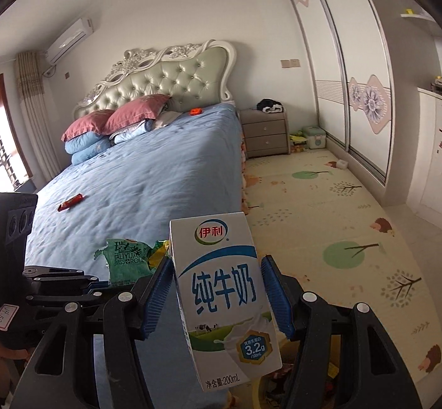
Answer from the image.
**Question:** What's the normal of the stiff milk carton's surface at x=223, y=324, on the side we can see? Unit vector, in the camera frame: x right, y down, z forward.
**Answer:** x=0.14, y=-0.44, z=-0.89

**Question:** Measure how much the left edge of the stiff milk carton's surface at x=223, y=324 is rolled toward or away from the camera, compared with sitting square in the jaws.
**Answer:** Toward the camera by 6 deg

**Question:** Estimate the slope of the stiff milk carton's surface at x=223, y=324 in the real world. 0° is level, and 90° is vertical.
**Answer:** 36 deg

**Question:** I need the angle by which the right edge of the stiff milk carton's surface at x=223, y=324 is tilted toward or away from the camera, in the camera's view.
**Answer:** Away from the camera by 9 deg

